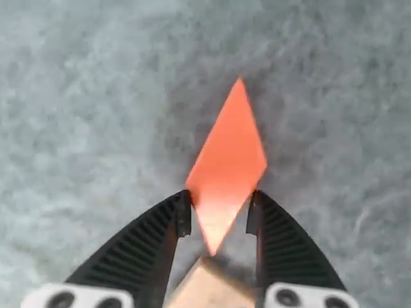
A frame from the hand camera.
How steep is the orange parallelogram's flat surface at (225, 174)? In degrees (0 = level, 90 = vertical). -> 9°
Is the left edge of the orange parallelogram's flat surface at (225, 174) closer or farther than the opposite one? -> farther
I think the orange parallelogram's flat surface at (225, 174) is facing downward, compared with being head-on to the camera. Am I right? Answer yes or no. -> yes
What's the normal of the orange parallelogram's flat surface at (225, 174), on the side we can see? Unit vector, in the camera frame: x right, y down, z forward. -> (-0.24, 0.18, -0.95)
